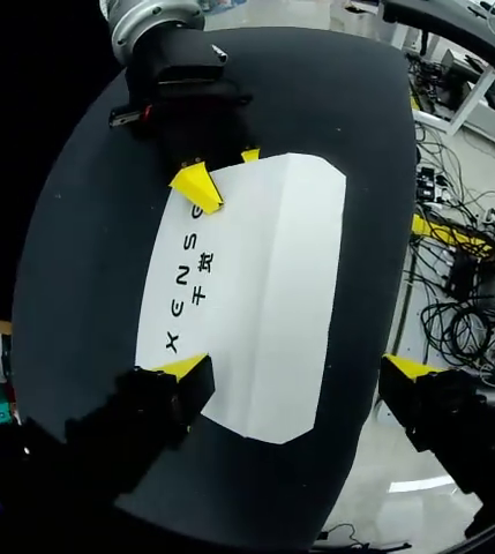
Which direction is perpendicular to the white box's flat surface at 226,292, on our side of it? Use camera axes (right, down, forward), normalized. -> [-0.59, -0.18, -0.79]
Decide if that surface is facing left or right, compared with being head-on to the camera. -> Left
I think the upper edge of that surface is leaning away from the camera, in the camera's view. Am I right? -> Yep
